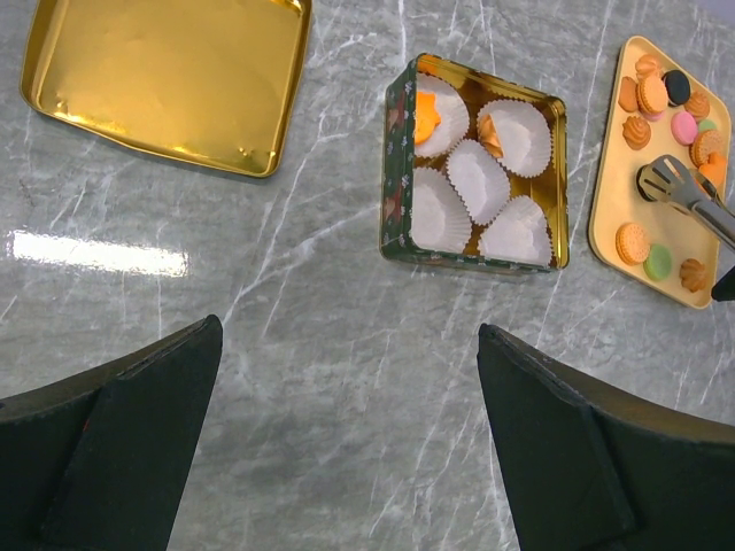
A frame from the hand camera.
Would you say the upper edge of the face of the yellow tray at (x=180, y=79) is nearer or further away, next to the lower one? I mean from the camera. further away
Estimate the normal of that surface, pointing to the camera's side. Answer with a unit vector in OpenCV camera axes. x=0.40, y=-0.11, z=-0.91
